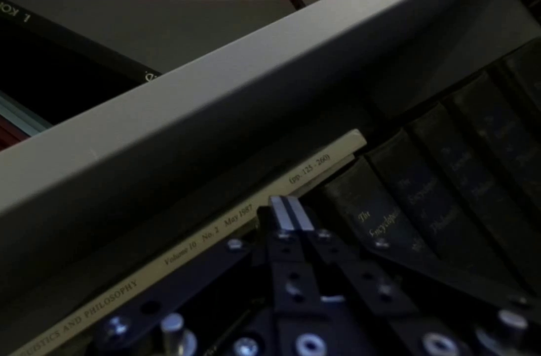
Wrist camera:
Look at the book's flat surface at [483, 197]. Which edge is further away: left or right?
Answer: Right.
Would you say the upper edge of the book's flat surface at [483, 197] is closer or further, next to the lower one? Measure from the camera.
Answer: Further.
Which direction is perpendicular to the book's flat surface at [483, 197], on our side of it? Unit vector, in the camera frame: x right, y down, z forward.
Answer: (0.34, -0.21, -0.92)
